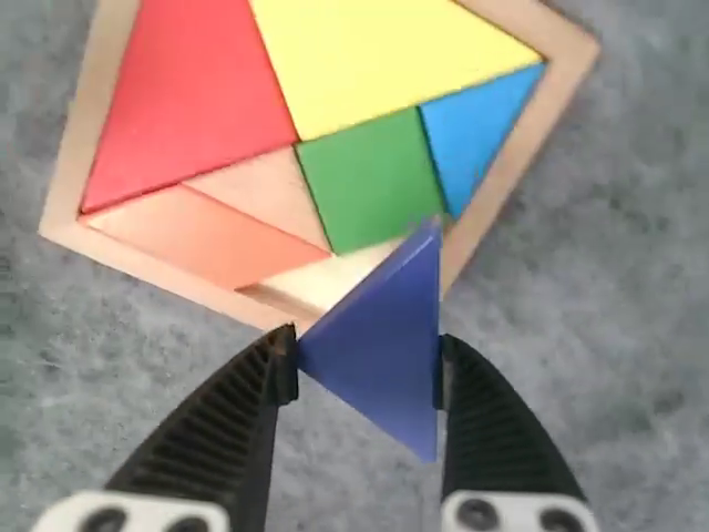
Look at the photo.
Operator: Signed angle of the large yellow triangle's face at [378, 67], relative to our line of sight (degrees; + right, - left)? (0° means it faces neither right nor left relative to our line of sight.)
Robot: 3
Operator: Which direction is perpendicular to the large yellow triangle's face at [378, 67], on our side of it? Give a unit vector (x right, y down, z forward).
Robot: [0.00, 0.39, -0.92]
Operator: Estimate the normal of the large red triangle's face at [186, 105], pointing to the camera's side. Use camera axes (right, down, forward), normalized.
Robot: [-0.05, 0.38, -0.92]
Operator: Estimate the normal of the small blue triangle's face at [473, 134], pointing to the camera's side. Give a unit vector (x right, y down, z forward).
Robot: [0.03, 0.40, -0.92]
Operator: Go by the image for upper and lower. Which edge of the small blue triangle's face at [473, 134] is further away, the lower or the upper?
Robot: The lower edge.
